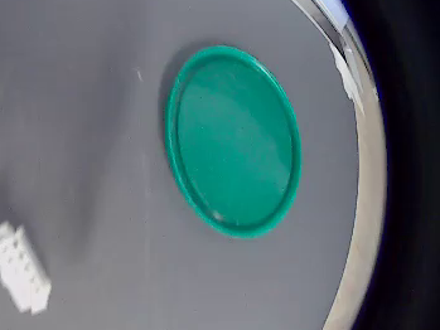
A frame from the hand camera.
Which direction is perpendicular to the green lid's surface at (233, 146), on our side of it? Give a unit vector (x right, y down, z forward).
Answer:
x=0.49, y=-0.11, z=-0.86
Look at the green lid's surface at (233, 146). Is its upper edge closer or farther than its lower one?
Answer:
Farther.
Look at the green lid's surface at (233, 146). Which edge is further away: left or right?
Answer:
Right.
